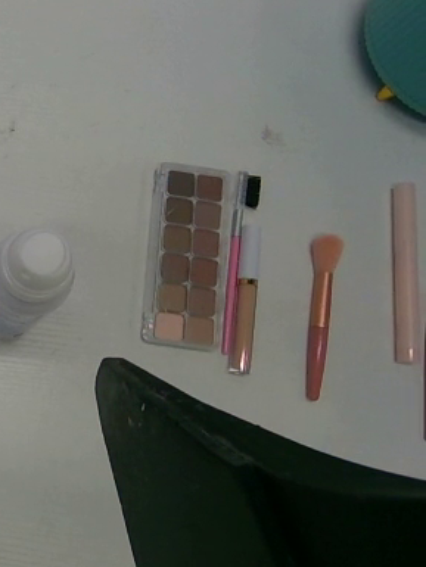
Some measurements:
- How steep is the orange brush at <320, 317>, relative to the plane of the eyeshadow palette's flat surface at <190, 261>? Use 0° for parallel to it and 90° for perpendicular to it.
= 0°
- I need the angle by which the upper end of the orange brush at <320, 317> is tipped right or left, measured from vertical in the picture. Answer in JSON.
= {"direction": "right", "degrees": 6}
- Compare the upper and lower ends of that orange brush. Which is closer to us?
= lower
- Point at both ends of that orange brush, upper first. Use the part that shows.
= <328, 234> and <311, 400>
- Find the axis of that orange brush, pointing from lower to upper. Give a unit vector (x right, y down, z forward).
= (0.11, -0.96, 0.27)
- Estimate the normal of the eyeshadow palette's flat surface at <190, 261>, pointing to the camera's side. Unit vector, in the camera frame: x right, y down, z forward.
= (0.41, -0.20, -0.89)
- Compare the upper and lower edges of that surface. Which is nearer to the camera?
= lower
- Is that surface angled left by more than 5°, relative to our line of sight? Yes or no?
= no
